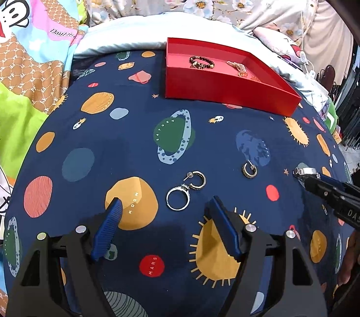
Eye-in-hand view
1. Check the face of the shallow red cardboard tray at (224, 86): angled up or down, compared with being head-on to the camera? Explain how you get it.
Normal (right, down, forward): (0.04, 0.85, -0.53)
Result: down
